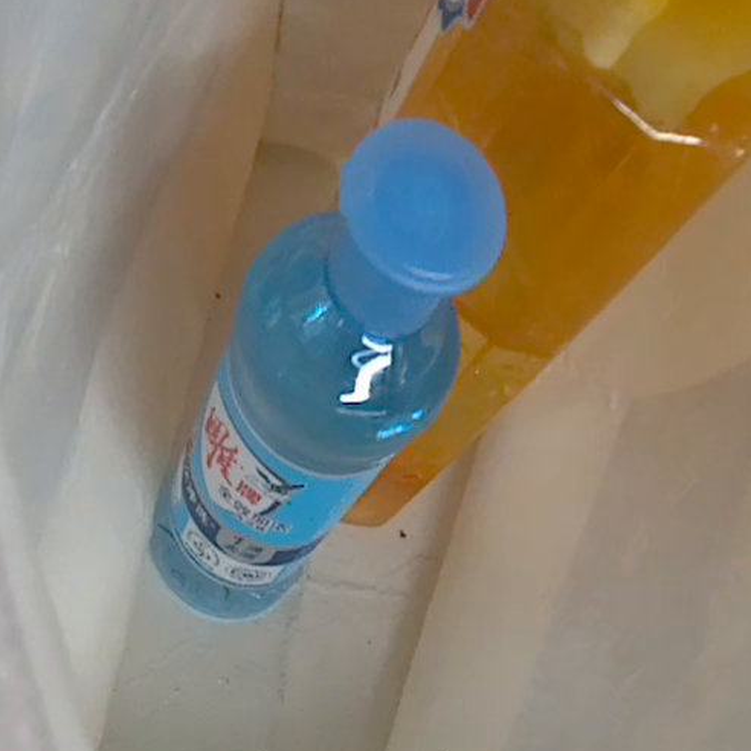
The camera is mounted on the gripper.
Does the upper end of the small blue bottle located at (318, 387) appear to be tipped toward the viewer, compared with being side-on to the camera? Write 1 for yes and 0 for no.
1
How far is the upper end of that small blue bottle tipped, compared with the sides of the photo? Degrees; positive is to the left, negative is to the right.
-31
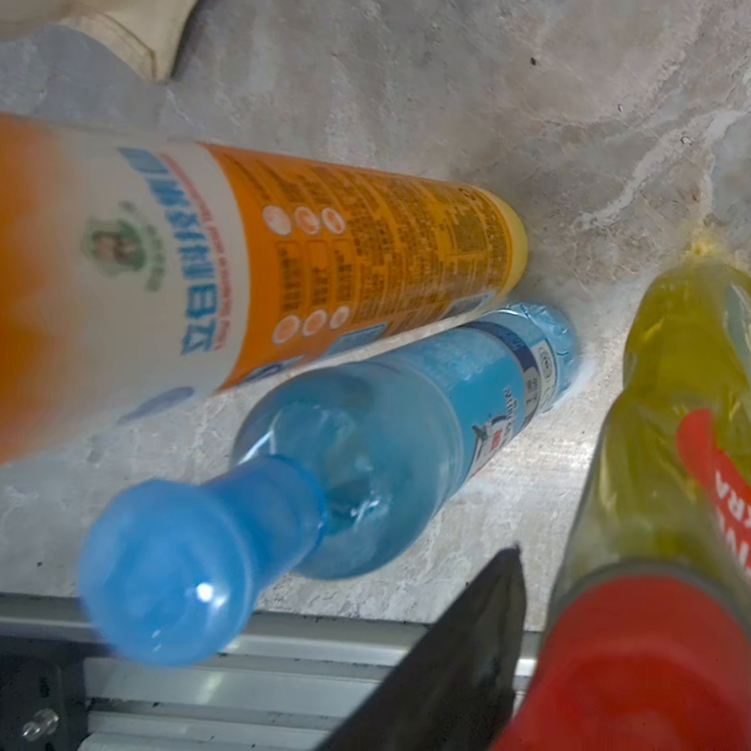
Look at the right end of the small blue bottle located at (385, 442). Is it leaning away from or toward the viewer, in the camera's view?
Away
